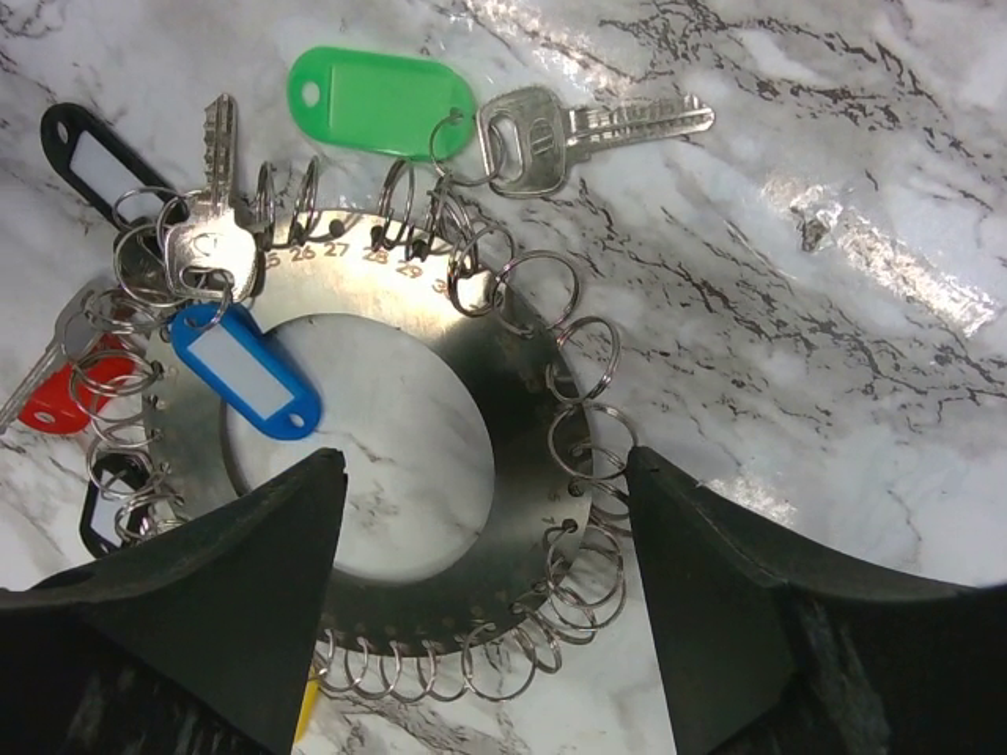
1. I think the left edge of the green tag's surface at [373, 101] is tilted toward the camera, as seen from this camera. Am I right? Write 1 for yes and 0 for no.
0
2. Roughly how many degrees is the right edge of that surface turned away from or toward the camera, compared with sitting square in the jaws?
14° toward
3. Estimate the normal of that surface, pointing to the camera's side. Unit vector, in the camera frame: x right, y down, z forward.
x=-0.24, y=0.27, z=-0.93
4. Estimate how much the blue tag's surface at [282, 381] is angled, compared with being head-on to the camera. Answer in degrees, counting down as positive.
26
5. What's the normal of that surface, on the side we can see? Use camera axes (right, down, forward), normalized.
x=-0.04, y=0.41, z=-0.91
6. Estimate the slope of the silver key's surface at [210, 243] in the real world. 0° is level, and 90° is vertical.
16°
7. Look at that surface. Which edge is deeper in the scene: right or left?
Left
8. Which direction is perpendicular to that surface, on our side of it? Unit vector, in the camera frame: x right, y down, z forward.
x=-0.15, y=0.04, z=-0.99
